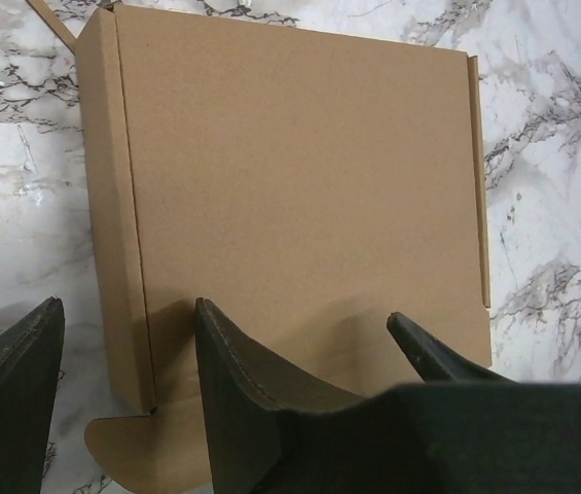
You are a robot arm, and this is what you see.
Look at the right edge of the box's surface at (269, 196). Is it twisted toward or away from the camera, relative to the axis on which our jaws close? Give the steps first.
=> Normal (right, down, forward): [0.67, 0.00, -0.74]
Line between the fingertips: [0.95, 0.00, 0.31]
Result: Away
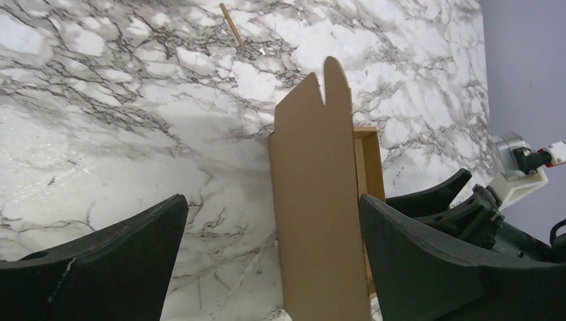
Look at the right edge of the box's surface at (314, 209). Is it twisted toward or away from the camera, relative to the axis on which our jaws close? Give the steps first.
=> Normal (right, down, forward): [-0.95, 0.08, -0.32]
Line between the fingertips: [1.00, 0.00, 0.00]
Result: Toward
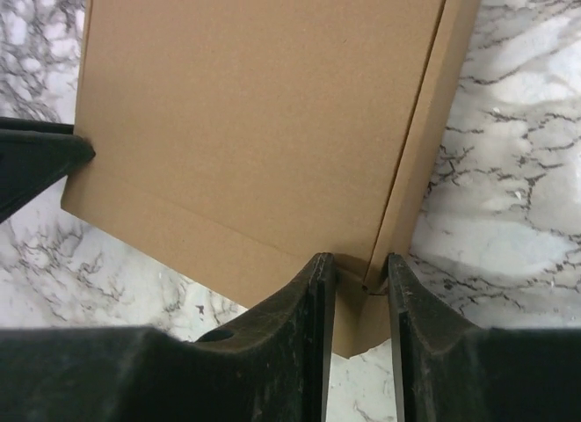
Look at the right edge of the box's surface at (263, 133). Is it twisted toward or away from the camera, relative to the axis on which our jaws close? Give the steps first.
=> Normal (right, down, forward): [-0.58, 0.06, -0.81]
Line between the fingertips: [0.97, -0.01, -0.22]
Result: Toward
